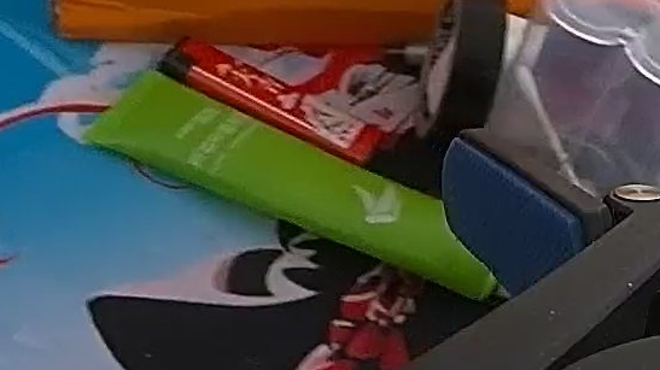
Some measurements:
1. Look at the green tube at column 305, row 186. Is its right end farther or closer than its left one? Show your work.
Ends: right column 503, row 275; left column 108, row 91
Axis, left to right (right, down, forward): x=0.88, y=0.41, z=-0.22
Result: Closer
